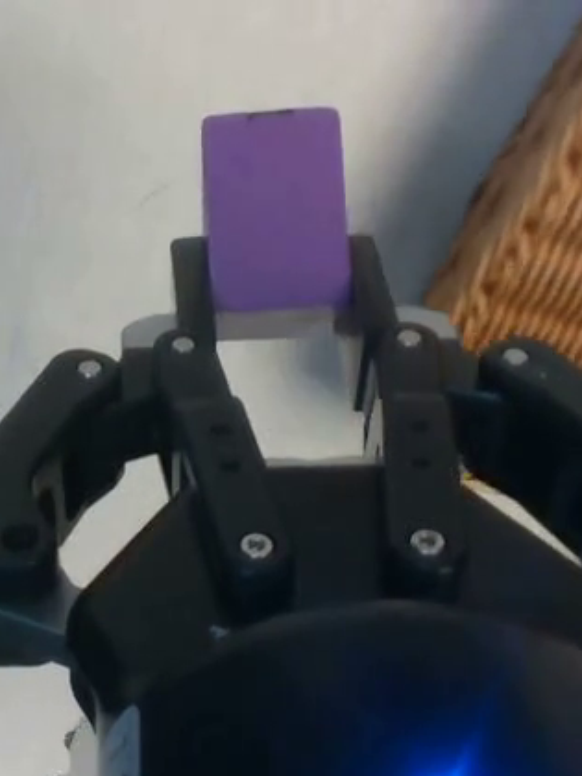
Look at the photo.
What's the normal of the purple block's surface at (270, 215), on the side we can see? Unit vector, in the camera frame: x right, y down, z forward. (0.09, -0.08, -0.99)
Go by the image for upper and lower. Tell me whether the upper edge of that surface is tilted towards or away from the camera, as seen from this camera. away
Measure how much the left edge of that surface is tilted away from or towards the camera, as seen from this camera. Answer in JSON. {"direction": "towards", "degrees": 4}
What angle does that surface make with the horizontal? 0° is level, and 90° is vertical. 40 degrees
